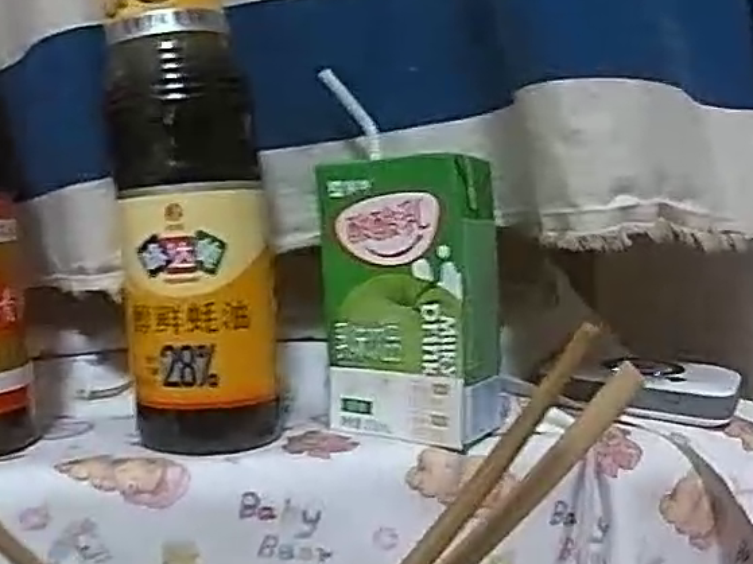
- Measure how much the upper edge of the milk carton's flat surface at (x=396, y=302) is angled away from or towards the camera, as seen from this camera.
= 4 degrees towards
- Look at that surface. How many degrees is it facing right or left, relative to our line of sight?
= 29 degrees left
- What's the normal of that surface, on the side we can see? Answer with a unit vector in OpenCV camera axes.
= [-0.50, 0.05, -0.87]
